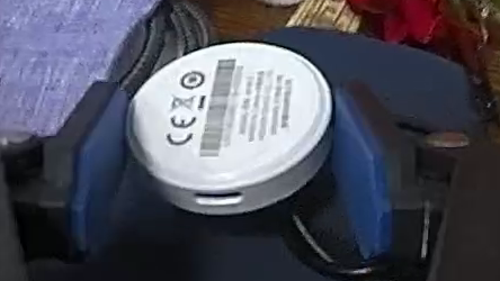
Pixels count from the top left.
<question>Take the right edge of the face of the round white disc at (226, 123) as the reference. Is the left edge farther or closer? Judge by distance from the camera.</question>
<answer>Farther.</answer>
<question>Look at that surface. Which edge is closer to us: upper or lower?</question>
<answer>Lower.</answer>
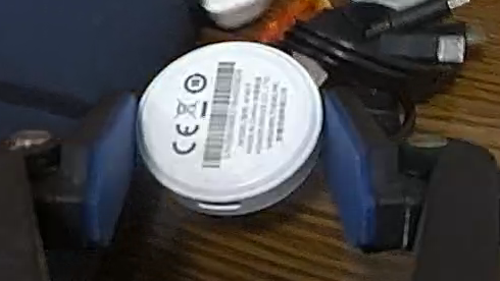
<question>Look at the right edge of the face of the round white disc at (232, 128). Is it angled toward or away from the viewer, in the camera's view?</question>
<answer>Toward.</answer>
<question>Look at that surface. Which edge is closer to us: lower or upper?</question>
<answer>Lower.</answer>
